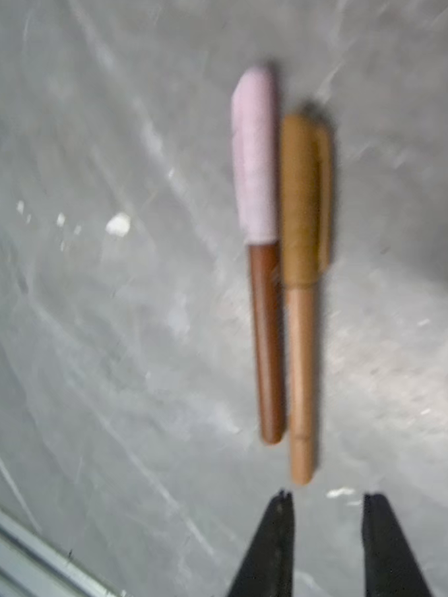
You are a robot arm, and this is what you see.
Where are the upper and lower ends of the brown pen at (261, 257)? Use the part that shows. (249, 67) and (274, 444)
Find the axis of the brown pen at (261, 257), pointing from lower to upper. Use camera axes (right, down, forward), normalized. [-0.09, -0.97, -0.24]
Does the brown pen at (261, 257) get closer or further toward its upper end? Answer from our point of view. Closer
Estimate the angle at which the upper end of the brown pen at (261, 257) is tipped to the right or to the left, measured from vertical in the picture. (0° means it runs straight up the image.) 4° left
